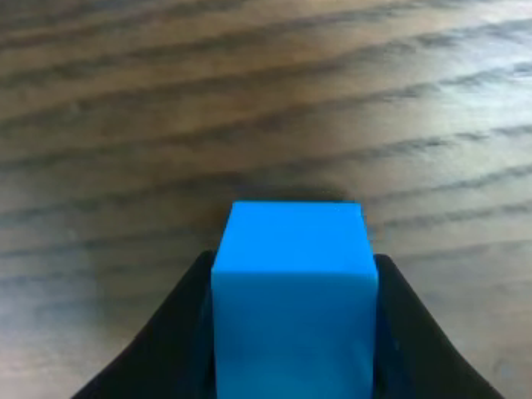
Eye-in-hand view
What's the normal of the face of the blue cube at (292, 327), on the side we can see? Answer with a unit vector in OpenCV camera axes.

[-0.02, 0.29, -0.96]

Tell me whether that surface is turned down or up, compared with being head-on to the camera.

down

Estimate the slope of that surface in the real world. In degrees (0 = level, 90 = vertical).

7 degrees

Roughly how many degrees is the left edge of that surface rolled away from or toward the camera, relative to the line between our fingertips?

2 degrees toward

